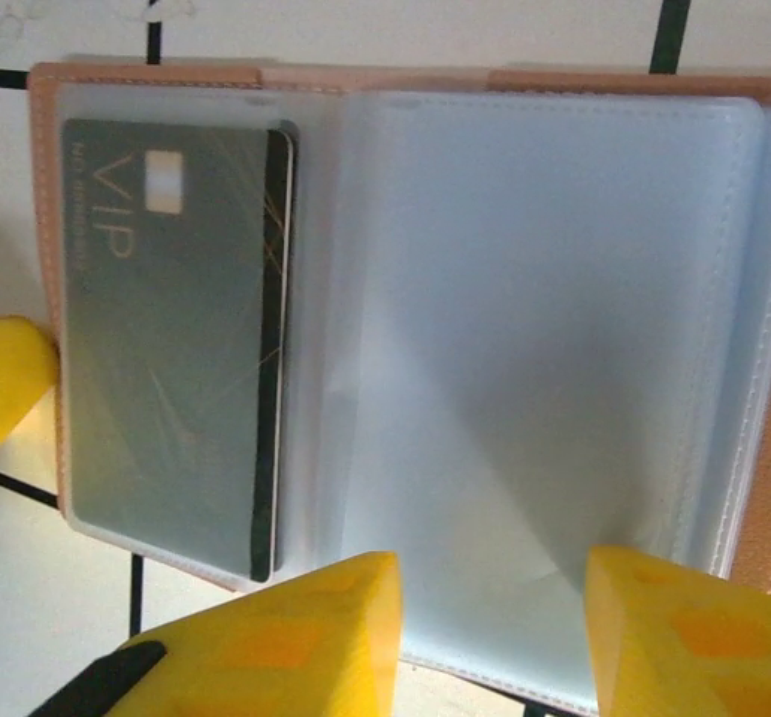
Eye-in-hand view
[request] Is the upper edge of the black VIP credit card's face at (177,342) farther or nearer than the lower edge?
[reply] Nearer.
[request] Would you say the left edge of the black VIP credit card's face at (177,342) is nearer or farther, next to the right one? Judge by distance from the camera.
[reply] Farther.
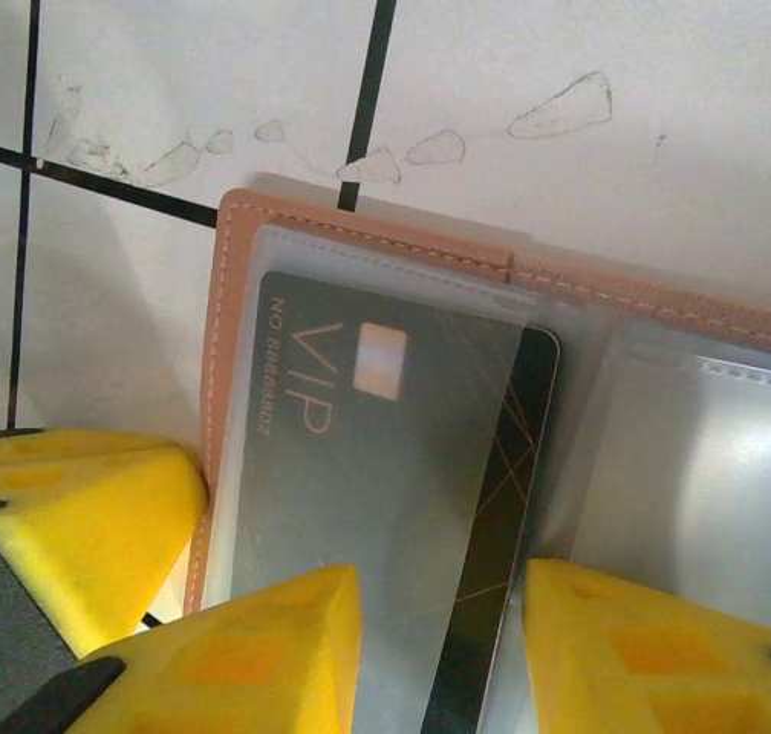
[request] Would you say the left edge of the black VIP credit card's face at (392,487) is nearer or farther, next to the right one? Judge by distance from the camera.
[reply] Farther.
